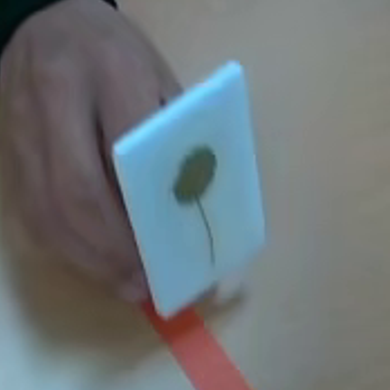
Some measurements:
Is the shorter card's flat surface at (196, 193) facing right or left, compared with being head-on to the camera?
right
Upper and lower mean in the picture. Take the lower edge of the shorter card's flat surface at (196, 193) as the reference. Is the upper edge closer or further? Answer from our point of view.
closer
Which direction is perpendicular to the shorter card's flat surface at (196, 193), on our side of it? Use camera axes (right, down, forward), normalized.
x=0.66, y=0.35, z=-0.66
